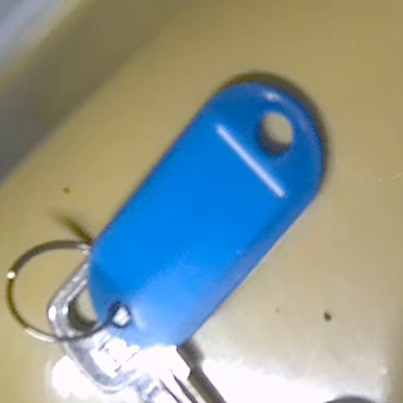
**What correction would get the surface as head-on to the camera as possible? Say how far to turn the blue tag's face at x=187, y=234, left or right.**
turn it right by 31°

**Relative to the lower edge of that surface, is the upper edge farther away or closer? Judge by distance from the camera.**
closer

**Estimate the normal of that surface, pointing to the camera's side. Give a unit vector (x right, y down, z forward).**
x=-0.48, y=0.22, z=-0.85

